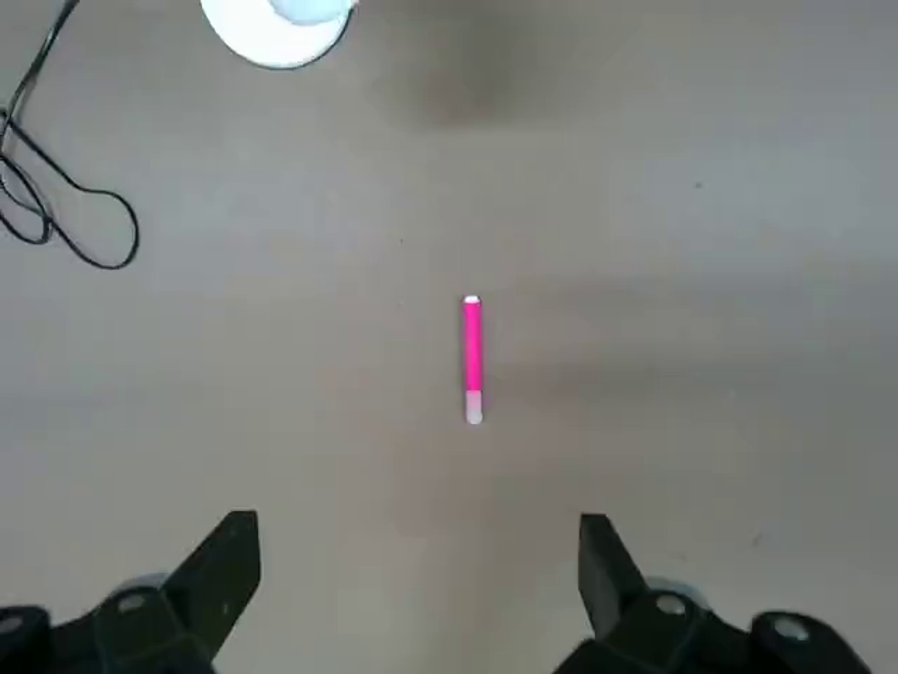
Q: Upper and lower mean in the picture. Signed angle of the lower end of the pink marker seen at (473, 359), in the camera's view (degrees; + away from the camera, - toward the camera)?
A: 10
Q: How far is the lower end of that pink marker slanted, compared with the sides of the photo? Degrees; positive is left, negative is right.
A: -1
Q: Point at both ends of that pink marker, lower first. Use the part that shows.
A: (474, 424) and (473, 295)
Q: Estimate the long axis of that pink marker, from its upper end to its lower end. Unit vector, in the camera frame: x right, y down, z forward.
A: [0.02, 0.99, 0.13]
